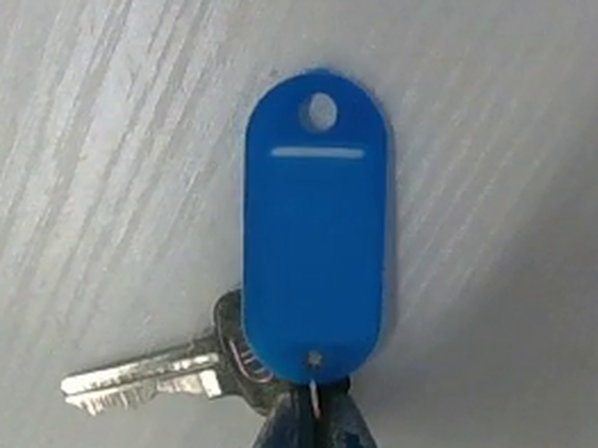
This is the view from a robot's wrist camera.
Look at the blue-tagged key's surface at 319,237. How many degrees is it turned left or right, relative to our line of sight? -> 3 degrees left
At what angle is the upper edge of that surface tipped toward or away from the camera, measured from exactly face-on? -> 7 degrees toward
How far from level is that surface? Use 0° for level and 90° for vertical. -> 9 degrees
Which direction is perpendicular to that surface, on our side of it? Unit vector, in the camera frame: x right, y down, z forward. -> x=-0.07, y=0.11, z=-0.99
